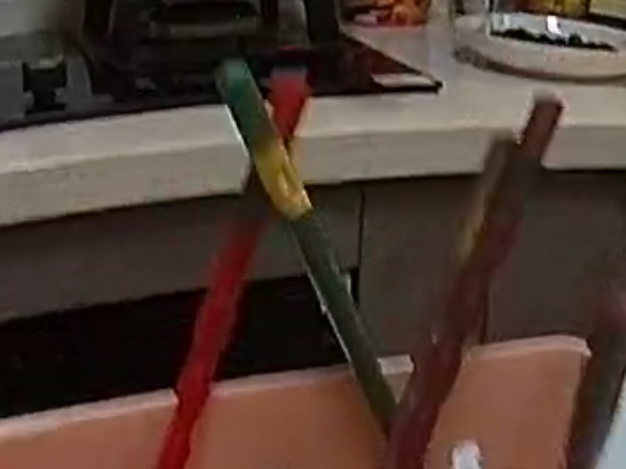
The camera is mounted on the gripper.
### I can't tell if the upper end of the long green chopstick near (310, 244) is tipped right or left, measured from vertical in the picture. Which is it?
Left

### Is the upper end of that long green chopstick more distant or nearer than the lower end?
Nearer

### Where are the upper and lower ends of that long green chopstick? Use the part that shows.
(226, 60) and (394, 430)

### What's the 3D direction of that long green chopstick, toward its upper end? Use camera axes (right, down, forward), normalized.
x=-0.37, y=-0.82, z=-0.44

